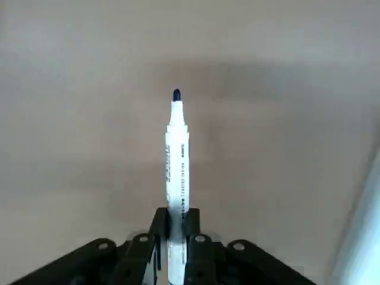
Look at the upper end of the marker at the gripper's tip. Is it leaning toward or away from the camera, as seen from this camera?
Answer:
Toward
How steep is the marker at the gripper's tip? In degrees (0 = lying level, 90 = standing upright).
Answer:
13°
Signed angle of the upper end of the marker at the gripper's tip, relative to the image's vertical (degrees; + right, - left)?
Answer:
0
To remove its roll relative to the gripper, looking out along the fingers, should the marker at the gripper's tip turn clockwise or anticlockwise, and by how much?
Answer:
Turn it 1° anticlockwise
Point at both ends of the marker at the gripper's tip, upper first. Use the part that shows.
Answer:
(x=178, y=89) and (x=177, y=284)
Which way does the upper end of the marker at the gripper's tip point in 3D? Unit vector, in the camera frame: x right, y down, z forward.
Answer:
(0.01, -1.00, -0.09)
